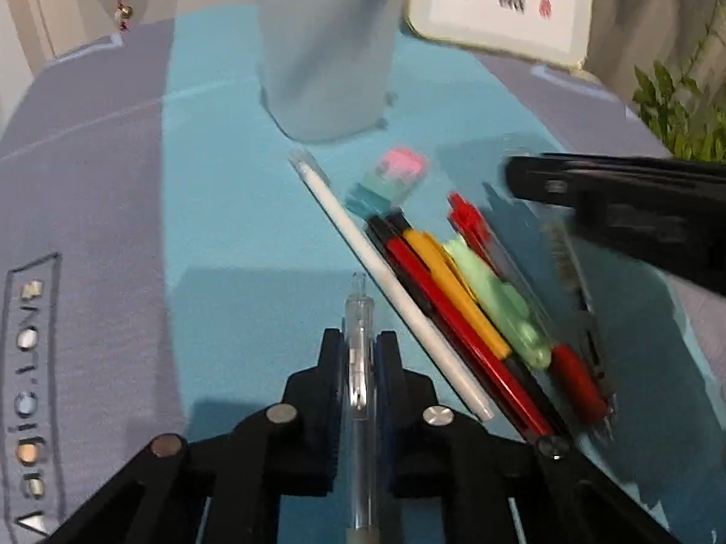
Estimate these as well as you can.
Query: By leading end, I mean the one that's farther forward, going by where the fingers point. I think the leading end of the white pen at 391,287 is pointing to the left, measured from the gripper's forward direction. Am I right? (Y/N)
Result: Y
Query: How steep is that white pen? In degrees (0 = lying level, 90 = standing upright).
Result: 2°
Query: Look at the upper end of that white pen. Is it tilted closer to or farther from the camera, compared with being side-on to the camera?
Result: farther
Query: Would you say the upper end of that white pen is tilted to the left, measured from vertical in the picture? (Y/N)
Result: Y
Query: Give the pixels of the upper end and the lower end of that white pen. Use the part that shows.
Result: 292,150 and 491,423
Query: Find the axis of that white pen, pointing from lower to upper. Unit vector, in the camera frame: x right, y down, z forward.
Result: [-0.51, -0.74, 0.44]
